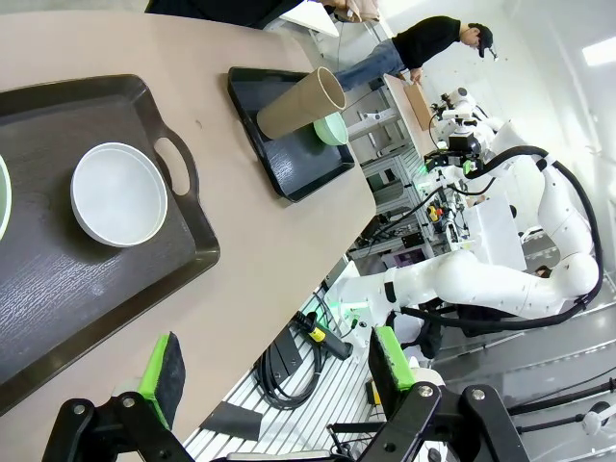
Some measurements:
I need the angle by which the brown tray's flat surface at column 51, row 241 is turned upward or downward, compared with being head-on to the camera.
15 degrees upward

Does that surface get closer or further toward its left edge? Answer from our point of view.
closer

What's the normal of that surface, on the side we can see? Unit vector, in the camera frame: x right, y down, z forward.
[0.80, -0.28, -0.54]

